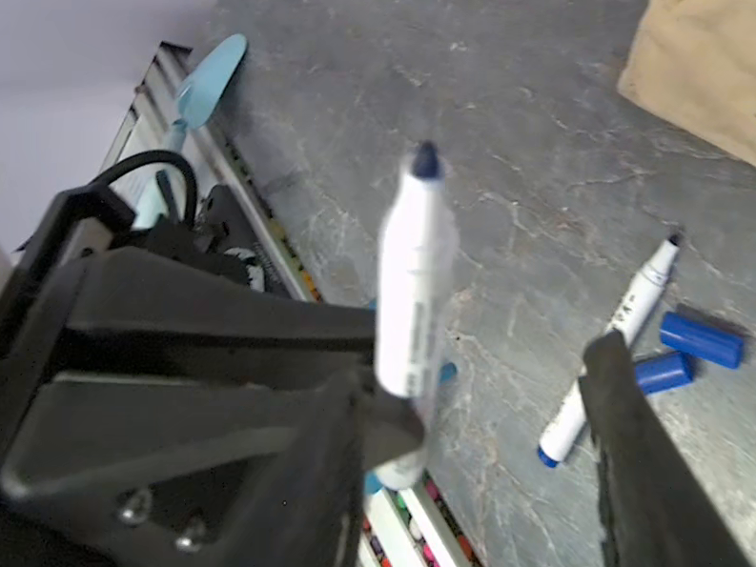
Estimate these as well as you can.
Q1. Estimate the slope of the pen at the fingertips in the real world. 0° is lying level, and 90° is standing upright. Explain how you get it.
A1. Ends: upper (422, 141); lower (403, 441)
Axis, lower to upper (right, down, forward): [0.00, -0.60, -0.80]
Up: [-0.73, -0.01, -0.69]
Result: 34°

